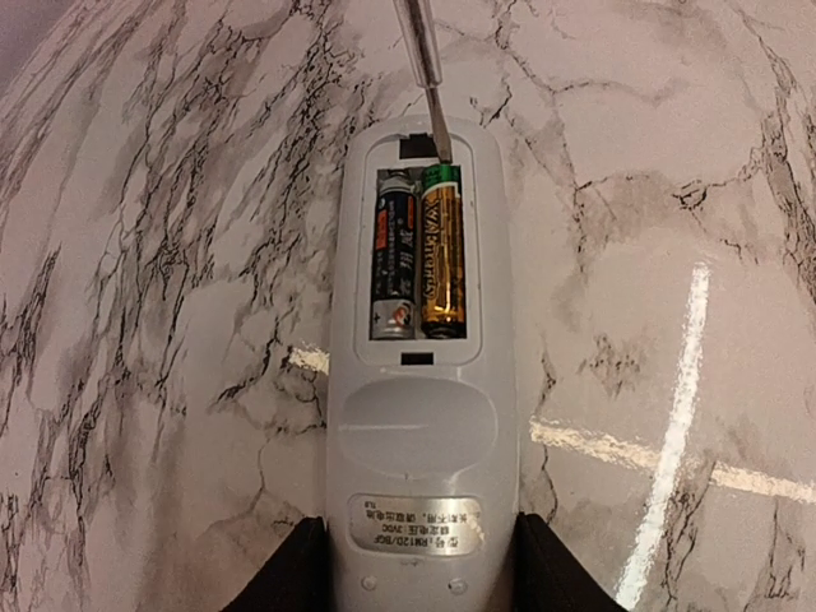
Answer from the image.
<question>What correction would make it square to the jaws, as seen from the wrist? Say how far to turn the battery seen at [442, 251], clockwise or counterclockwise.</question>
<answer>Turn it 4° counterclockwise</answer>
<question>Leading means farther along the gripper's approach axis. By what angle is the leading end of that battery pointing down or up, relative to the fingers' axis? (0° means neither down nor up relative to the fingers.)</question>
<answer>49° up</answer>
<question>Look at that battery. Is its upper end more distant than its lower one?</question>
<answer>Yes</answer>
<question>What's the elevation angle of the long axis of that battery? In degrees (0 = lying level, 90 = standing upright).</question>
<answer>1°</answer>
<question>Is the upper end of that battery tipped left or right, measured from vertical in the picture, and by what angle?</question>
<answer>1° right</answer>
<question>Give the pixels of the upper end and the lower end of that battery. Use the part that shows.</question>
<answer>[443, 165] and [440, 338]</answer>
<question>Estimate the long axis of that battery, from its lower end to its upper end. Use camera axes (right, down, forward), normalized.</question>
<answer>x=0.04, y=-0.95, z=0.31</answer>
